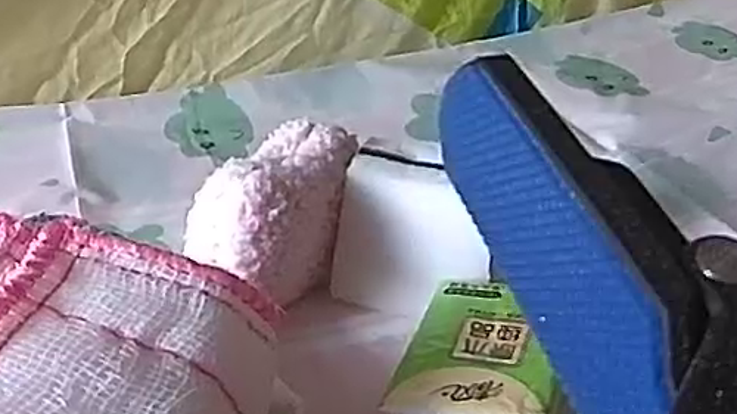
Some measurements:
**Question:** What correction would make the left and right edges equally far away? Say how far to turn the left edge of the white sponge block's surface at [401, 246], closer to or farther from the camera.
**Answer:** Turn it closer to the camera by 18°.

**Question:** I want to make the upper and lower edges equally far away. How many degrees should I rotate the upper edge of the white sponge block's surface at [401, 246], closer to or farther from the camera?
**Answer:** Turn it farther from the camera by 32°.

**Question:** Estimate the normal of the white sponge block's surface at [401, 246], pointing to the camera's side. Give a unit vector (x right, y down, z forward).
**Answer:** x=-0.30, y=0.48, z=-0.83

